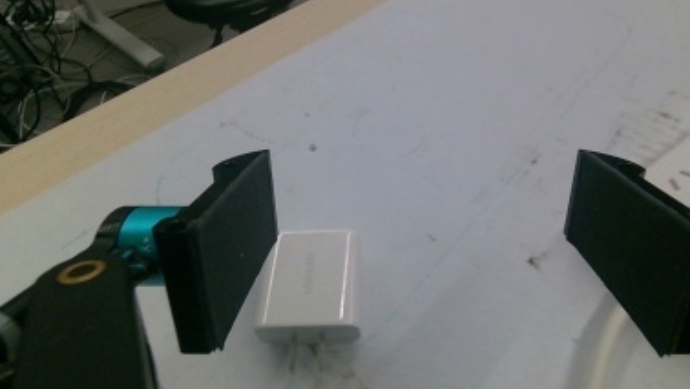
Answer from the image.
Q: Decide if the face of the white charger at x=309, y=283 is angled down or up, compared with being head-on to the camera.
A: Up
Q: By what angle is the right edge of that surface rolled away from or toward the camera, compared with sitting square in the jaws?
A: 3° away from the camera
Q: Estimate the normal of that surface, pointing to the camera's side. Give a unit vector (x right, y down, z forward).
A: (-0.03, -0.59, -0.81)
